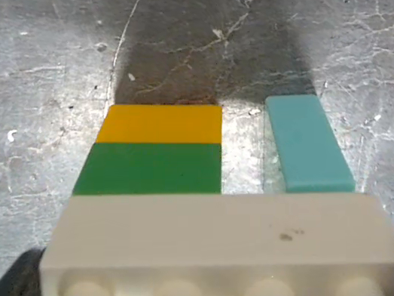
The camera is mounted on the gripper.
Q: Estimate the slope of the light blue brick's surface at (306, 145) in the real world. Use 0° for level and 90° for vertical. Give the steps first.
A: Normal (right, down, forward): [-0.04, -0.83, -0.56]
Up: [0.01, 0.54, -0.84]
Result: 88°.
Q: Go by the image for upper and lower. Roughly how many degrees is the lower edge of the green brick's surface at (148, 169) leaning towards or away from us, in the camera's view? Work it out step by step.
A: Normal (right, down, forward): [0.02, -0.85, -0.52]
Result: 57° towards.
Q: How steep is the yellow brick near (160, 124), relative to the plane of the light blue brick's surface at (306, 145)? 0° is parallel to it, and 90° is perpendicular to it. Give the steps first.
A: Ends: right (222, 124); left (96, 124)
Axis, left to right (right, down, forward): [1.00, 0.01, 0.02]
Other normal: [-0.04, -0.83, -0.56]
Result: 4°.
